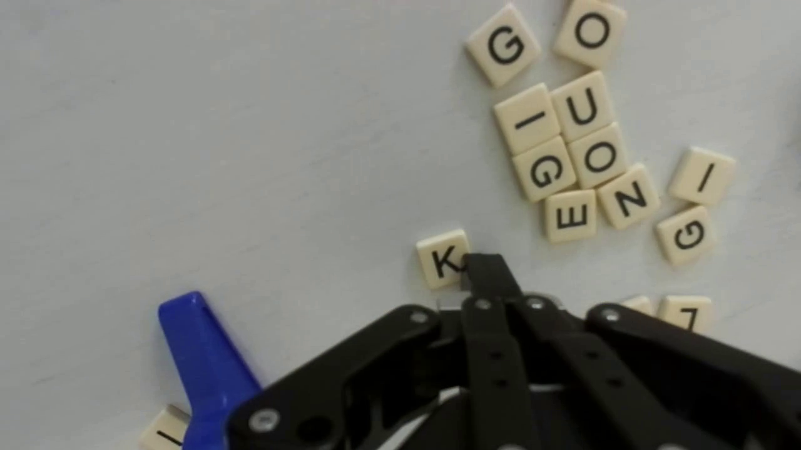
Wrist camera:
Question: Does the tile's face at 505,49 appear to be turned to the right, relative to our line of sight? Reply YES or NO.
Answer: YES

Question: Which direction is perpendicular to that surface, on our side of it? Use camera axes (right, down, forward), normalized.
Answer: [0.08, 0.28, -0.96]

